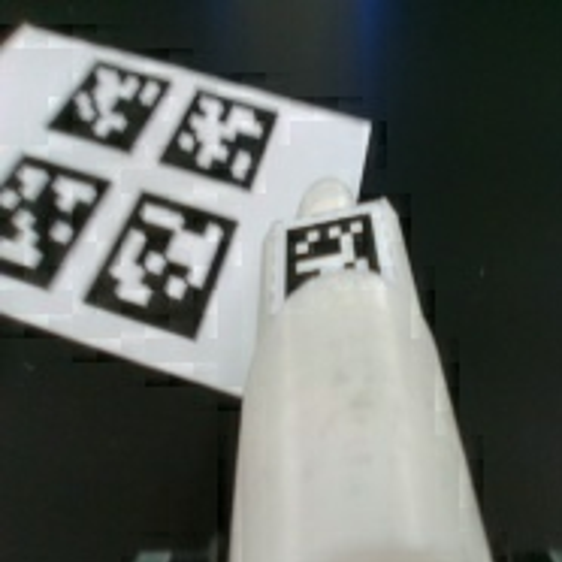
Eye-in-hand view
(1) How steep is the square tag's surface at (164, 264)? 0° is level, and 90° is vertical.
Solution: 0°
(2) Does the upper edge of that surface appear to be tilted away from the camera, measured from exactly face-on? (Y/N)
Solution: Y
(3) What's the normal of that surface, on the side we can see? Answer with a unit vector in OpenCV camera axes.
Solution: [-0.04, -0.78, -0.62]
